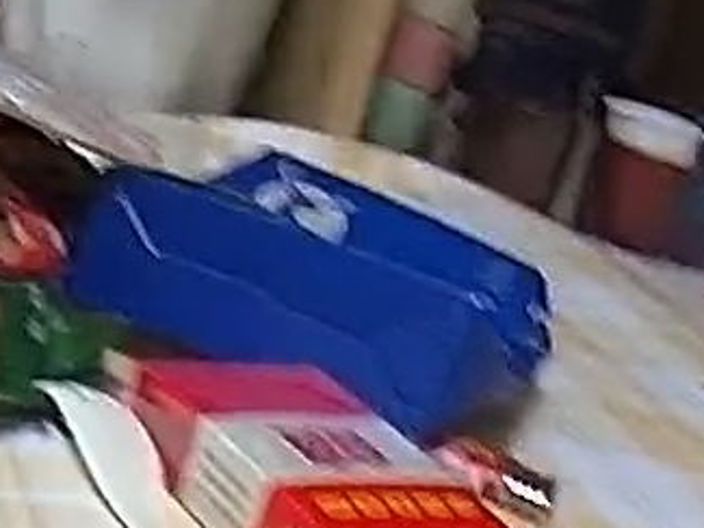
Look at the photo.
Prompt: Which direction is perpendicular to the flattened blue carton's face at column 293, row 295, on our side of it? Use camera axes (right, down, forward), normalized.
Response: (-0.18, -0.07, -0.98)

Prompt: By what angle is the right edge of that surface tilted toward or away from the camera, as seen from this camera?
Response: 13 deg toward

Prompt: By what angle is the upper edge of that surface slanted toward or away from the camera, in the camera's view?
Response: 3 deg away

